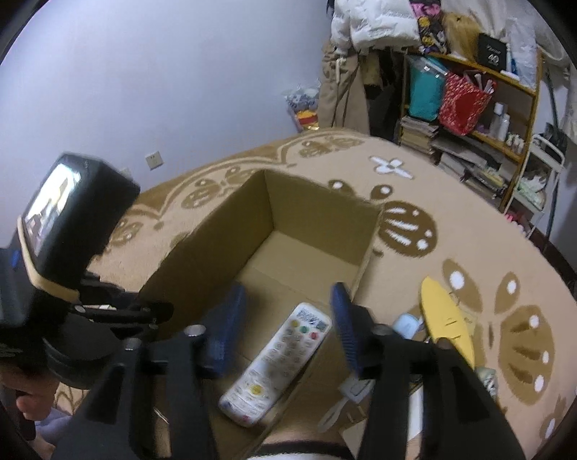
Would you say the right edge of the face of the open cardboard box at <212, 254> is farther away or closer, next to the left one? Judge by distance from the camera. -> farther away
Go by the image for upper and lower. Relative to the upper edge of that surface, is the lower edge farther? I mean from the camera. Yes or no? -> yes
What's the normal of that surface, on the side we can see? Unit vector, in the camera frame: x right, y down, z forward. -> (0.85, 0.34, -0.41)
